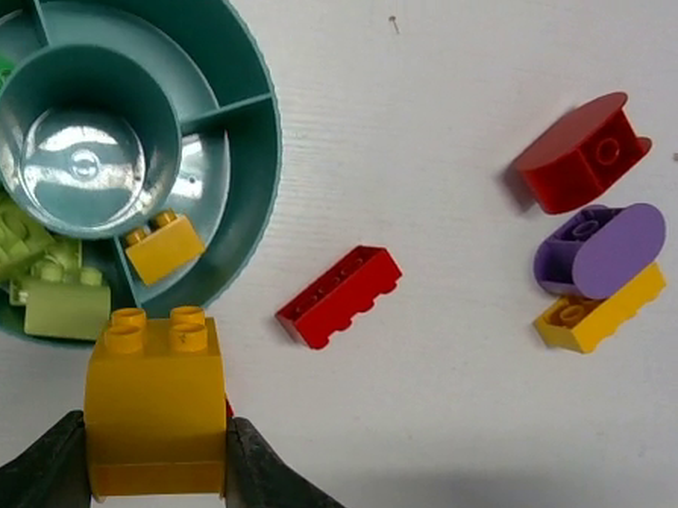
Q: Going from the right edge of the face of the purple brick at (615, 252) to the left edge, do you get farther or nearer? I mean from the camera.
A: nearer
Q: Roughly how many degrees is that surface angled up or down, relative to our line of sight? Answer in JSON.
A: {"direction": "down", "degrees": 8}
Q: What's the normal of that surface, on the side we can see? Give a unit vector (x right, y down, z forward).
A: x=0.39, y=0.07, z=-0.92
